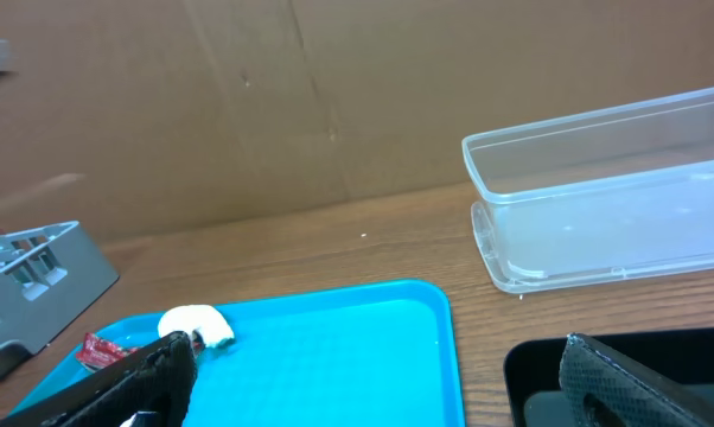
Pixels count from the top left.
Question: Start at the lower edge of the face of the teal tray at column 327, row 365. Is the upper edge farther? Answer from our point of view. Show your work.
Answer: Normal (right, down, forward): x=-0.25, y=-0.87, z=-0.42
Result: yes

